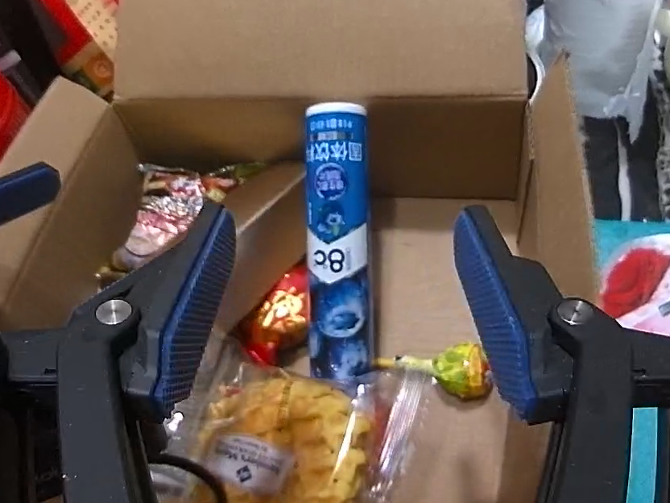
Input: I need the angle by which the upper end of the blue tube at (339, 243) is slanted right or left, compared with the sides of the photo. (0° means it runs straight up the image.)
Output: 2 degrees left.
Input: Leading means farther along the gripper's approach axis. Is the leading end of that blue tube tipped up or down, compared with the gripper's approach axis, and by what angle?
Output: 57 degrees up.
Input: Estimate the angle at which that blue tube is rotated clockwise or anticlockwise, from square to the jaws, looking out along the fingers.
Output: 3 degrees anticlockwise.
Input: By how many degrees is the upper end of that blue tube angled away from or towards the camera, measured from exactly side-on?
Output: 1 degree towards.
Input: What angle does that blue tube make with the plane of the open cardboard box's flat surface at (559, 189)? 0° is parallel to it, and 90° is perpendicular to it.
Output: 13 degrees.
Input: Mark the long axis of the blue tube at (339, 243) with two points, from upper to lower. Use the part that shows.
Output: (333, 102) and (344, 382)
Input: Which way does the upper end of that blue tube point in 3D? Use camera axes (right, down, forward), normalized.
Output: (-0.04, -1.00, -0.03)
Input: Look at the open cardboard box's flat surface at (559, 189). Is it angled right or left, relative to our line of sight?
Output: Left.
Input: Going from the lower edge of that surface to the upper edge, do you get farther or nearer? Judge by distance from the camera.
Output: Farther.
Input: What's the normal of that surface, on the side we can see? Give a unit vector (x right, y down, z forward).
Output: (-0.98, -0.18, 0.04)
